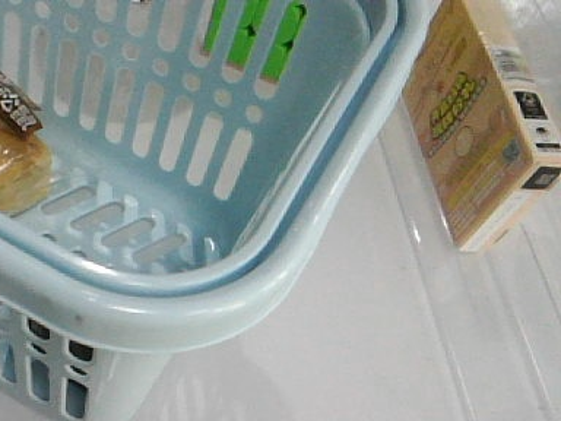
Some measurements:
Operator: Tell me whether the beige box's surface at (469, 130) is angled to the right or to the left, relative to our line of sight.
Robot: left
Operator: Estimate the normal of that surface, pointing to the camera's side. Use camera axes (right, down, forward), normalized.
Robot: [-0.93, -0.04, -0.36]
